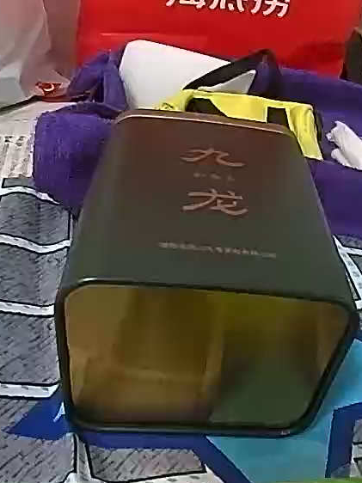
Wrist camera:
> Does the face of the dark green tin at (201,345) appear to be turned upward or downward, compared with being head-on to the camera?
Down
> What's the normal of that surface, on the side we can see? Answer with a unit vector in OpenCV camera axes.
[-0.01, 0.58, -0.81]
